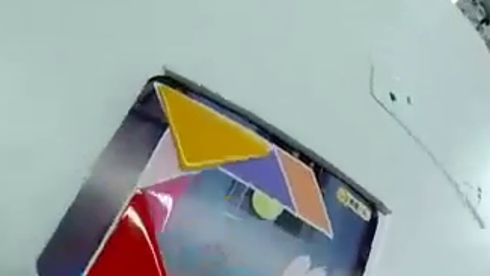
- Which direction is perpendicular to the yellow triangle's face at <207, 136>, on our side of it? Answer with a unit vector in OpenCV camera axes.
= (0.34, -0.39, -0.85)
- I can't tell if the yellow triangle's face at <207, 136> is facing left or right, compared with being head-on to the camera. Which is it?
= Right
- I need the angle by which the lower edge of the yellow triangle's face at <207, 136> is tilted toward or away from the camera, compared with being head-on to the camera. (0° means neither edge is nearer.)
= 24 degrees toward the camera
